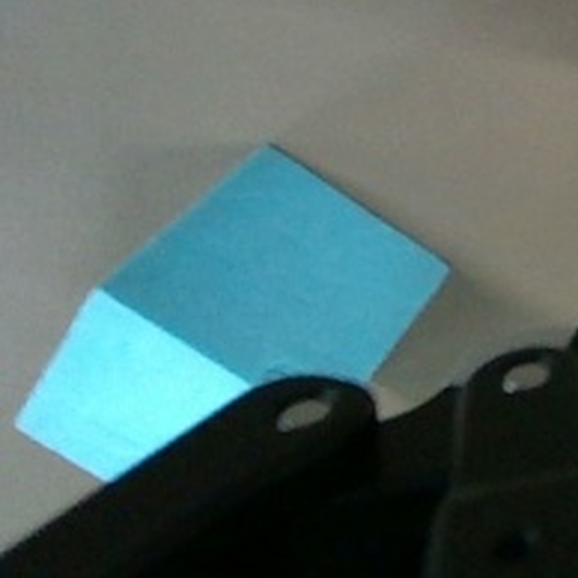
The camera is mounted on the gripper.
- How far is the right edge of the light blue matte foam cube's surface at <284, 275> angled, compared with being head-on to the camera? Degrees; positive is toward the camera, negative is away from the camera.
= -20
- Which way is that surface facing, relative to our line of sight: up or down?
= up
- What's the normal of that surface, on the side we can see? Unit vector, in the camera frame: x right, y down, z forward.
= x=0.29, y=-0.51, z=-0.81
